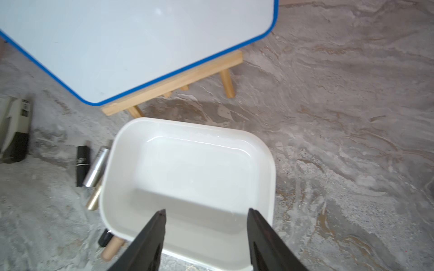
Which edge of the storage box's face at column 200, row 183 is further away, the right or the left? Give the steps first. Normal (right, down, forward): x=-0.18, y=-0.17, z=-0.97
Result: left
